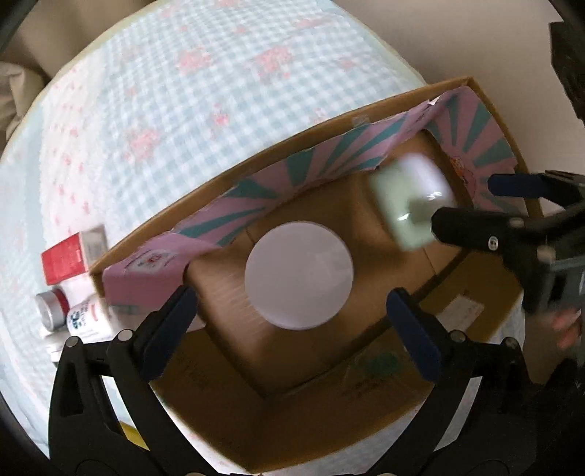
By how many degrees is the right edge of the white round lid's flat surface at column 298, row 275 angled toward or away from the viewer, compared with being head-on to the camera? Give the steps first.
Normal (right, down, forward): x=0.06, y=-0.06, z=-1.00
Result: away from the viewer by 5 degrees
